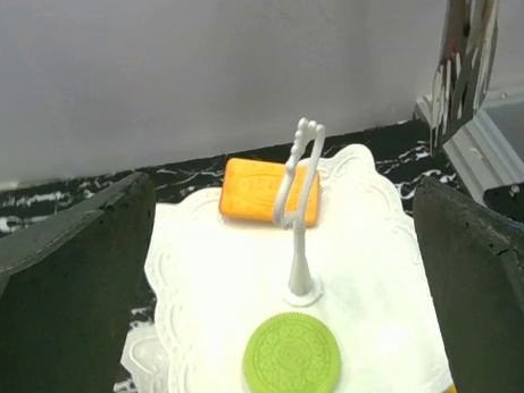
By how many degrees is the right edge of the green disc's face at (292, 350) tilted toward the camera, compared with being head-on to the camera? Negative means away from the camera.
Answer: 1
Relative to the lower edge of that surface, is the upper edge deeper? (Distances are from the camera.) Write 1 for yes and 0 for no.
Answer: 1
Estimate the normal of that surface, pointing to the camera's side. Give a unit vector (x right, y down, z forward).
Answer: [-0.07, -0.57, -0.82]
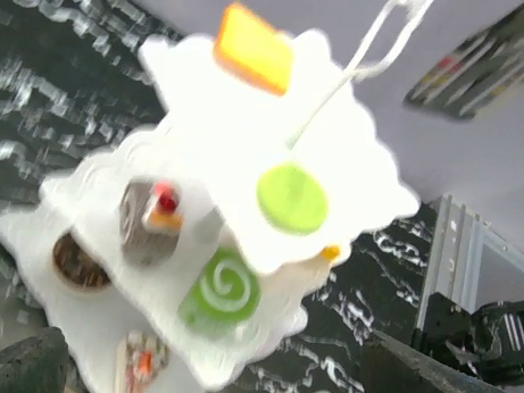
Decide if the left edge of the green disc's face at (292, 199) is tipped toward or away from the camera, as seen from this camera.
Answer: toward
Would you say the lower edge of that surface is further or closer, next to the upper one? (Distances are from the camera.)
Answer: closer
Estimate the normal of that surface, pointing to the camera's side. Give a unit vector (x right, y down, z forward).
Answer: [0.47, -0.50, -0.73]
